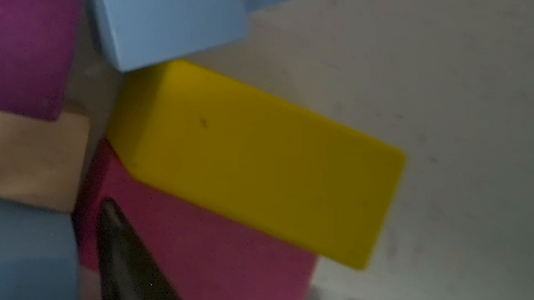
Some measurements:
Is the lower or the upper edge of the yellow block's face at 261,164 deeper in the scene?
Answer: lower
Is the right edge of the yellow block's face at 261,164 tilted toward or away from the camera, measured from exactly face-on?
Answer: away
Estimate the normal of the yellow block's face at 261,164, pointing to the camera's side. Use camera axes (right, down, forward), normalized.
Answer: [0.51, 0.32, -0.80]
